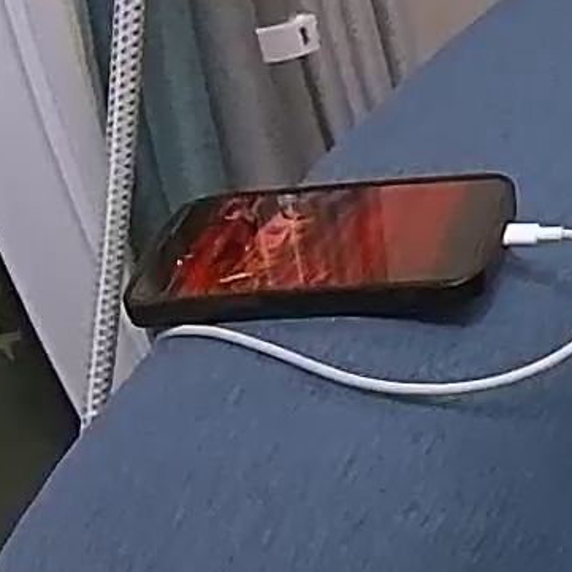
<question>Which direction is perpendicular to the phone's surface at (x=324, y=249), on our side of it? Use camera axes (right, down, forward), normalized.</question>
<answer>[-0.29, -0.80, -0.52]</answer>
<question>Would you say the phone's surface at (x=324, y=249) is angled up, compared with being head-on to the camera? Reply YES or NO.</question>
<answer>YES</answer>
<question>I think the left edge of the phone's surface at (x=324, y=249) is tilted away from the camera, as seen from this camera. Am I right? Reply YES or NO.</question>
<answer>YES</answer>
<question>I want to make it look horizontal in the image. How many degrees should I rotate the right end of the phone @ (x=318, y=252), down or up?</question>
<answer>turn it down by 3°</answer>
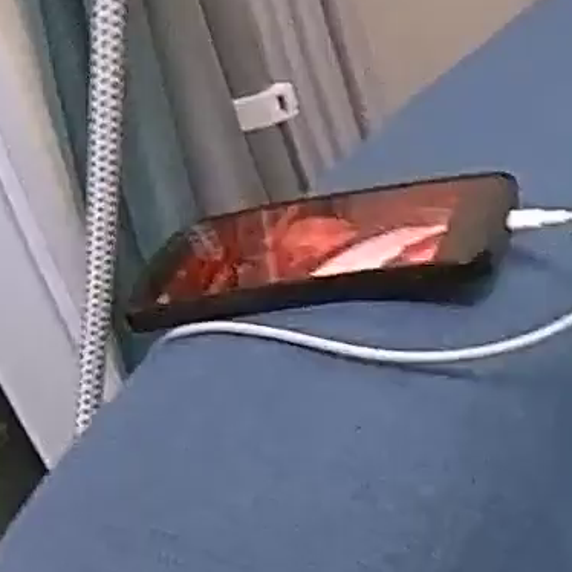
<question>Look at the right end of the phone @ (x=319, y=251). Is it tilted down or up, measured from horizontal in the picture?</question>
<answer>up</answer>
